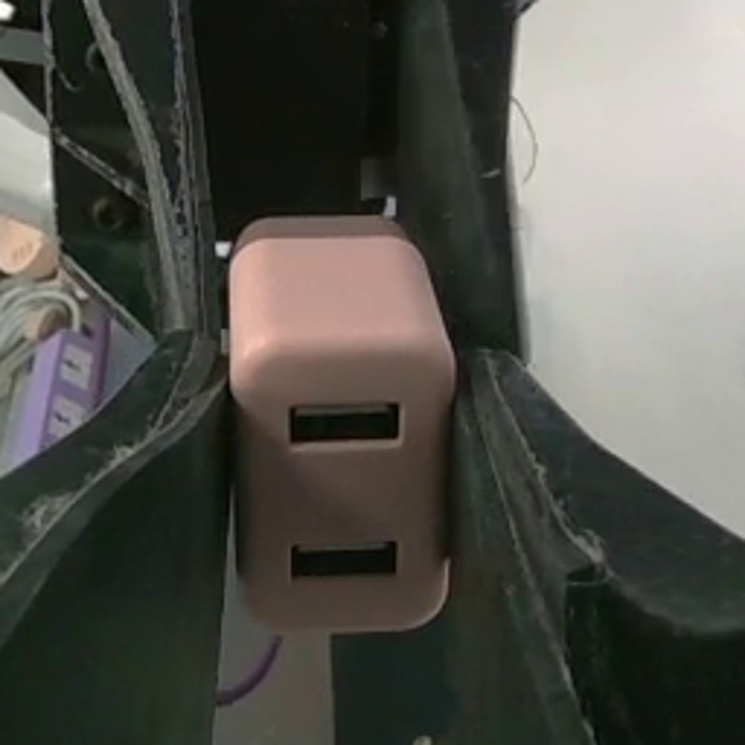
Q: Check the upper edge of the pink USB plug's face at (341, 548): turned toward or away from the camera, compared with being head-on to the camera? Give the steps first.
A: Normal (right, down, forward): x=0.09, y=0.43, z=-0.90
Result: toward the camera
